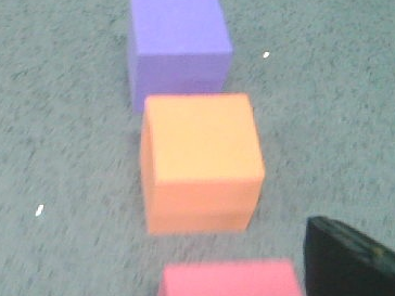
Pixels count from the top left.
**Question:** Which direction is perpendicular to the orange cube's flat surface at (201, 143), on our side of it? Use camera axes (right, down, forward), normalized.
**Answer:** x=0.13, y=-0.58, z=-0.80

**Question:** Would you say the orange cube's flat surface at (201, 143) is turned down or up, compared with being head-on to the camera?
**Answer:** Up

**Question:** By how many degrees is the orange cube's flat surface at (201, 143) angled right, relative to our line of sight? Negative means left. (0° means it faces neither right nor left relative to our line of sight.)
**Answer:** 10

